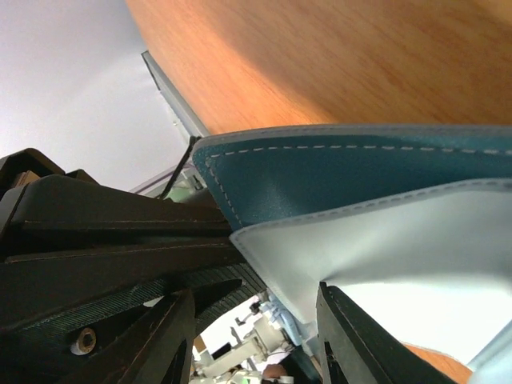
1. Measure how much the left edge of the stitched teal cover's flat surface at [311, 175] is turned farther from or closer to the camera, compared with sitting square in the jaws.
Farther by 12 deg.
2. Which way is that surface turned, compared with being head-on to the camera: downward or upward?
Down.
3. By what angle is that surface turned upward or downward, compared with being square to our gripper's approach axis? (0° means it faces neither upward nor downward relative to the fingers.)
Down by 20 deg.
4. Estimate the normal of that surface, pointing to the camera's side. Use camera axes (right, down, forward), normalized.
[-0.22, 0.71, -0.67]
